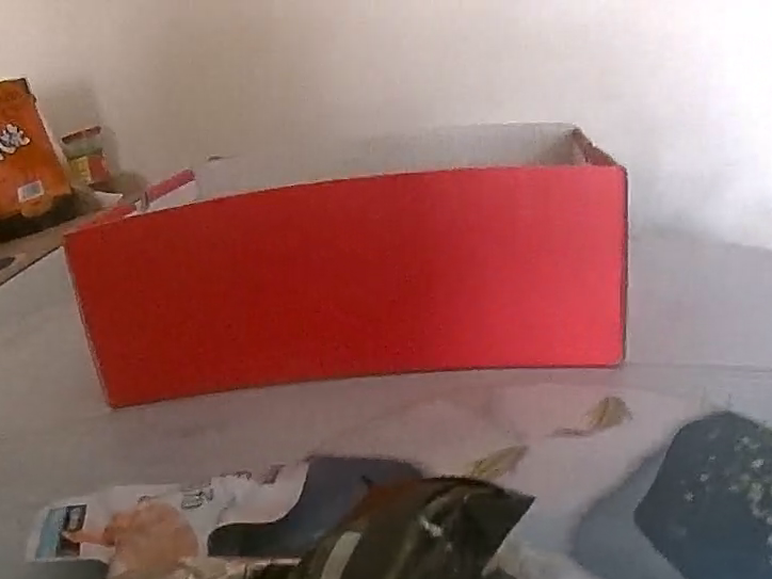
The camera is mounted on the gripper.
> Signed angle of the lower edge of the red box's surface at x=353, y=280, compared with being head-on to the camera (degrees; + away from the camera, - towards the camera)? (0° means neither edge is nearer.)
20
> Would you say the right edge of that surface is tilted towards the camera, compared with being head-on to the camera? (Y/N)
Y
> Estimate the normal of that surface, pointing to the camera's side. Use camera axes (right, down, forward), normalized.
(-0.10, 0.34, -0.93)
